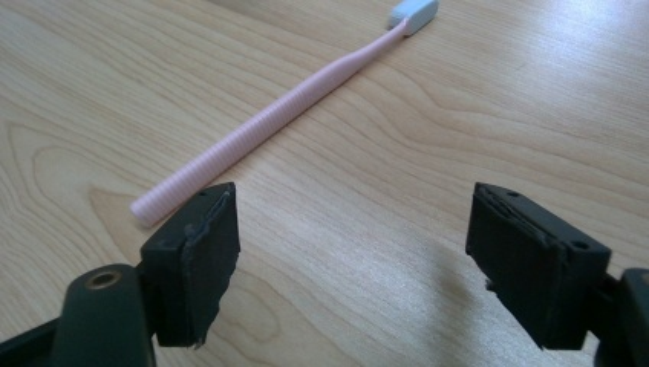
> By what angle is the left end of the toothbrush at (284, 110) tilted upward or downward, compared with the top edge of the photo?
36 degrees downward
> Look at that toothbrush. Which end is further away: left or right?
the right end
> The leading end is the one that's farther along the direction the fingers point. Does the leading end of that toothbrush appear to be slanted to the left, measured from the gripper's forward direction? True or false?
false
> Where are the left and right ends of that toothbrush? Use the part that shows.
(137, 217) and (437, 0)
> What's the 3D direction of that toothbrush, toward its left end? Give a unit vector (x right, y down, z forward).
x=-0.72, y=0.62, z=-0.31
